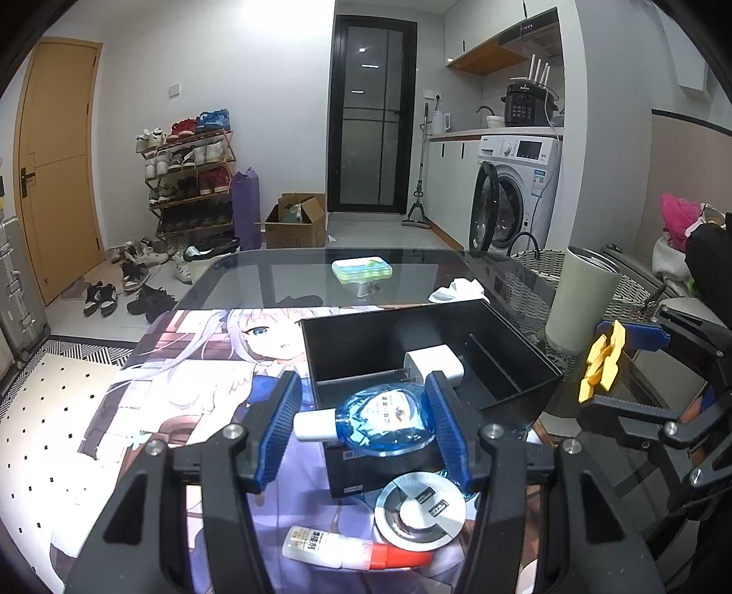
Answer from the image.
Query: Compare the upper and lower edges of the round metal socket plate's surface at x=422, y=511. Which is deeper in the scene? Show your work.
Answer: Normal (right, down, forward): x=0.03, y=-0.87, z=-0.49
Result: upper
